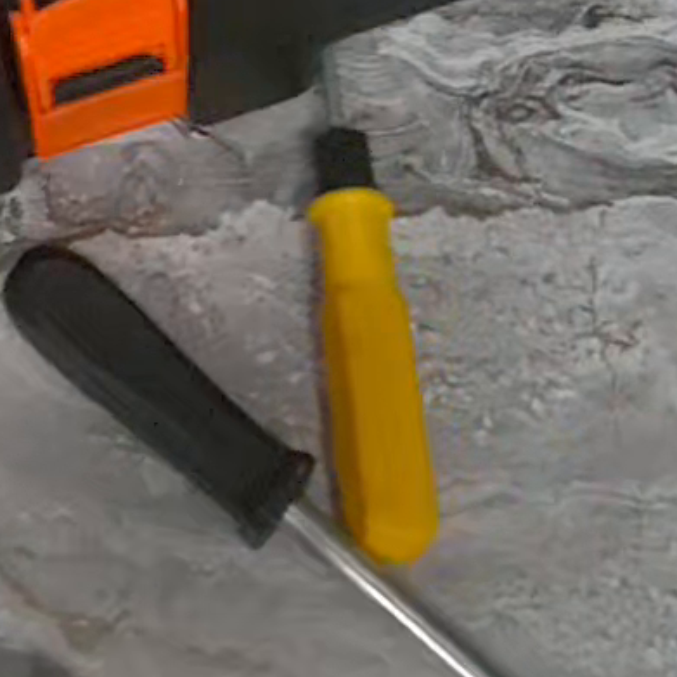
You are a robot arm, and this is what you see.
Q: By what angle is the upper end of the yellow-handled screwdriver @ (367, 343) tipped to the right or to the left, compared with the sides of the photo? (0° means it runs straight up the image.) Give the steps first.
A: Ends: upper (343, 131); lower (393, 567)
Result: To the left by 7 degrees.
